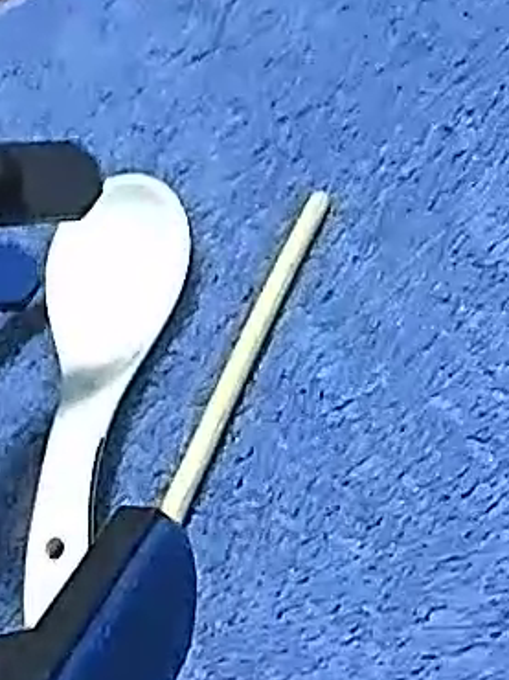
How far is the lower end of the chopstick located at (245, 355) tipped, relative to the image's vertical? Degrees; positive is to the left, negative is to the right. 25
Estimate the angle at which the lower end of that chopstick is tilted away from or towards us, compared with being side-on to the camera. Towards us by 30 degrees.
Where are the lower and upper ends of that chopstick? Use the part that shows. (171, 519) and (323, 191)
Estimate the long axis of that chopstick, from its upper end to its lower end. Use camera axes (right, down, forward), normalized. x=-0.37, y=0.78, z=-0.50
